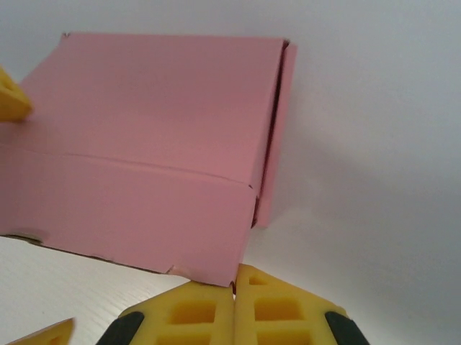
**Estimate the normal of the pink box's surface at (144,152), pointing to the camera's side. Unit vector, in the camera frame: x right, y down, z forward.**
[-0.09, -0.56, -0.82]

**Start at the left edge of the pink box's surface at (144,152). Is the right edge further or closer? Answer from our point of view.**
closer

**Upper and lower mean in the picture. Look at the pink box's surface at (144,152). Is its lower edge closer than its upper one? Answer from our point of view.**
yes

